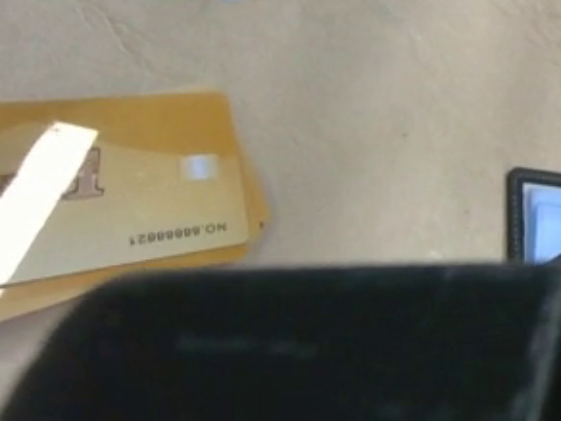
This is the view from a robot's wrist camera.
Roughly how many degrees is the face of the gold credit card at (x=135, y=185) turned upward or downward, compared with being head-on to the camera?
23 degrees up
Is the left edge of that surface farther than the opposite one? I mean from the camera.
no
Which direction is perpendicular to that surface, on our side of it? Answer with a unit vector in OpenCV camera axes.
(0.31, -0.36, -0.88)
